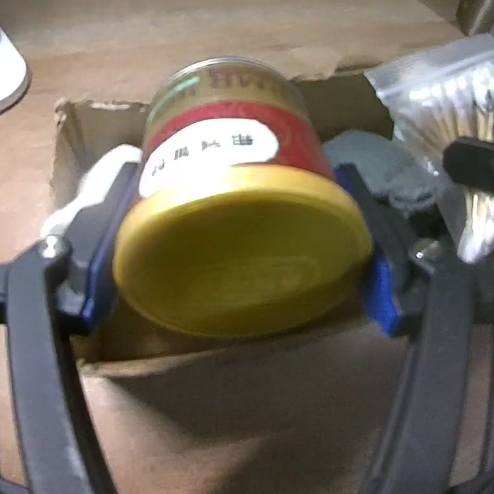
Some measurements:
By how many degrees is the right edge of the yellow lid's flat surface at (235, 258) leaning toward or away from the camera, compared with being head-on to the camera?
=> Away from the camera by 7°.
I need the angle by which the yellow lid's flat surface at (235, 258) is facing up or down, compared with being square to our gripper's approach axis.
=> Down by 7°.
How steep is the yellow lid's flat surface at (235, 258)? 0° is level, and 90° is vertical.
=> 68°.
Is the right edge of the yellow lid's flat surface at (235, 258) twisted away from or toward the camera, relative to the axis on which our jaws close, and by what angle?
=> Away from the camera by 4°.
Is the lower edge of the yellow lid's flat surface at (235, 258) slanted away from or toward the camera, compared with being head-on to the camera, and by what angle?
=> Away from the camera by 50°.
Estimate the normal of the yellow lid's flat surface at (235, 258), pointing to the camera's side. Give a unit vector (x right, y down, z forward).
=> [0.10, 0.74, -0.67]
